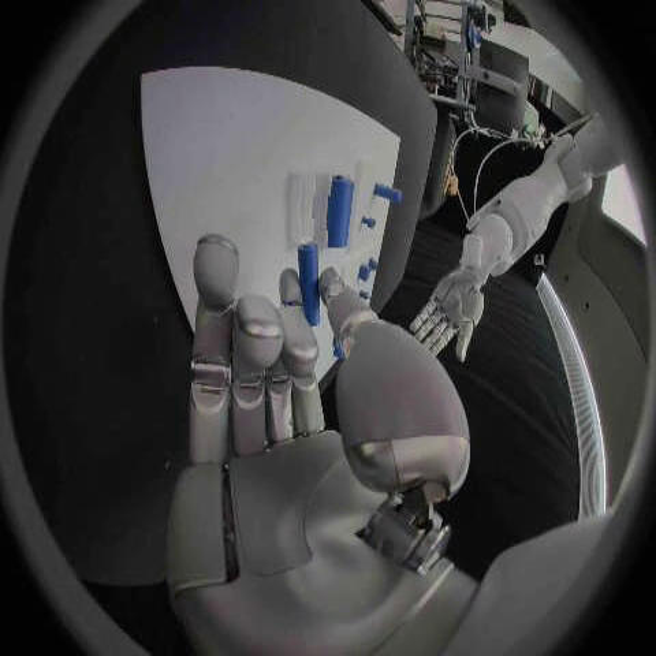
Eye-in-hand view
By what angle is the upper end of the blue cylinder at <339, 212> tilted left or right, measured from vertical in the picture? Right by 5°
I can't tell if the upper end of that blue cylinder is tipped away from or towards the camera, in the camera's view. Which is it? Towards
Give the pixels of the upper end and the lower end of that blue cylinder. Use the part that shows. <342, 177> and <336, 247>
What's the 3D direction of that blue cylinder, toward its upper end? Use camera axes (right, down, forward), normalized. [0.08, -0.78, -0.62]
